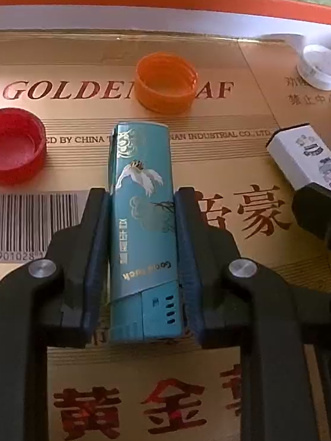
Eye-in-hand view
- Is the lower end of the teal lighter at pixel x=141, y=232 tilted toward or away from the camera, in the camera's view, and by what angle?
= 20° toward
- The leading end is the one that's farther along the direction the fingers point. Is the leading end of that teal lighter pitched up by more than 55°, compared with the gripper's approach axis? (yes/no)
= no
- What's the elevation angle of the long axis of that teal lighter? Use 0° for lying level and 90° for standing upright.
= 3°
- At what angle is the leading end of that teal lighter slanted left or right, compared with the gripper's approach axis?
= 2° left
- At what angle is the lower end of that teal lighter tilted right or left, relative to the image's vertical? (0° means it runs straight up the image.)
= 2° right
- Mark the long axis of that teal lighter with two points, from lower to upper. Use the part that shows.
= x=145, y=341 and x=138, y=121
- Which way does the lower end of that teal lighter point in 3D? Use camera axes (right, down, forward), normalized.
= x=0.06, y=0.94, z=-0.34
